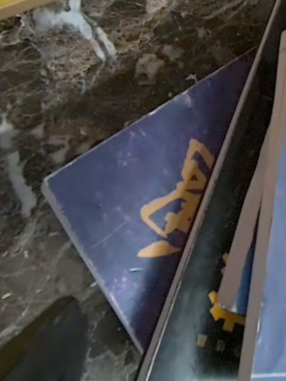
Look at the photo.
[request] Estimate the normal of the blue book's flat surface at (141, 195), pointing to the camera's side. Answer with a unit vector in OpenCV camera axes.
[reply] (0.32, 0.02, -0.95)
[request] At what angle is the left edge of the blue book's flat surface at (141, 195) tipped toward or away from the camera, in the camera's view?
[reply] toward the camera by 19°
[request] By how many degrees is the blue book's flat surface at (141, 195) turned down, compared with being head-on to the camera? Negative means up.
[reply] 2
